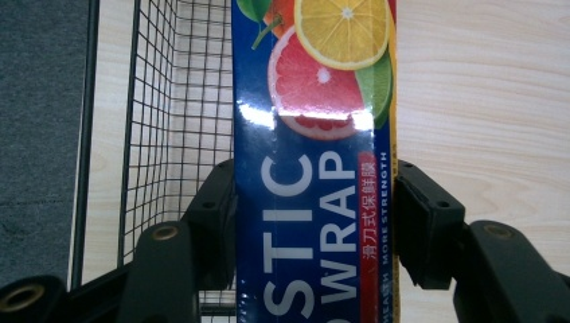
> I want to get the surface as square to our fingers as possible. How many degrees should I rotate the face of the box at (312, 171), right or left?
Turn it right by 2 degrees.
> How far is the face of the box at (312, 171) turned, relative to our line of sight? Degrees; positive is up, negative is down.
0
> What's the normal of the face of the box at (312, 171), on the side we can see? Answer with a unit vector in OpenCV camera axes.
x=-0.03, y=-0.04, z=-1.00
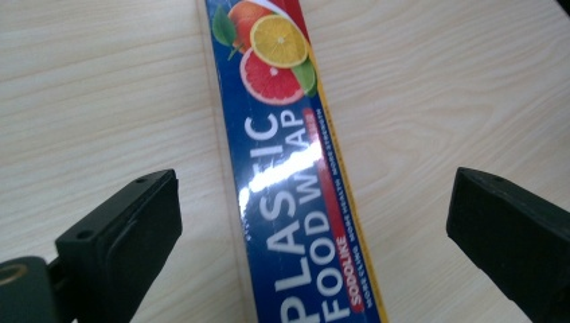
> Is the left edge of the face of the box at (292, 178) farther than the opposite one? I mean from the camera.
No.
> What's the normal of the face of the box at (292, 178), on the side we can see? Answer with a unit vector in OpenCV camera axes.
x=0.17, y=-0.31, z=-0.94
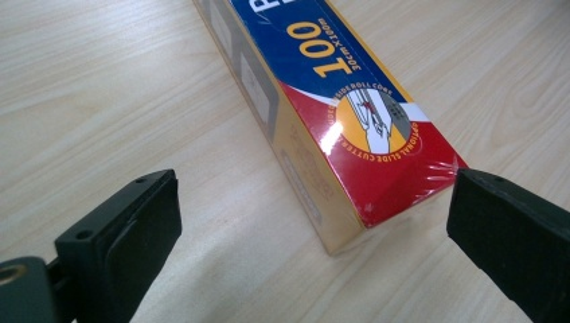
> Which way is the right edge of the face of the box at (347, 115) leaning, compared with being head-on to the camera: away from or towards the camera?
Away from the camera.
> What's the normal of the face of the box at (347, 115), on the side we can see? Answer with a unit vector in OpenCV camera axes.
x=0.09, y=-0.42, z=-0.90
